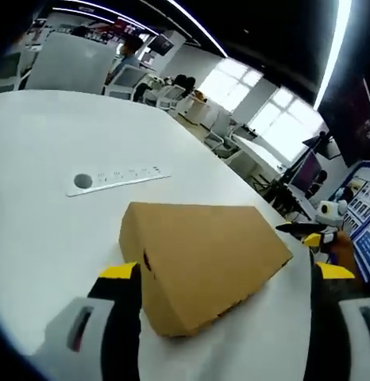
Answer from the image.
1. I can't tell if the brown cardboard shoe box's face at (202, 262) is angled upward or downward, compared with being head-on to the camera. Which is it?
Upward
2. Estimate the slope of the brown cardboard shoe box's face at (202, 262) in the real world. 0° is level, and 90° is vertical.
0°
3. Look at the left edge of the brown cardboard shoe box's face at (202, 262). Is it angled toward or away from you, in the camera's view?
Toward me
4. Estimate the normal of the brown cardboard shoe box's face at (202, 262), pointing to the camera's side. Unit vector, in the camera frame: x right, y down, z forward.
[0.48, -0.70, -0.53]
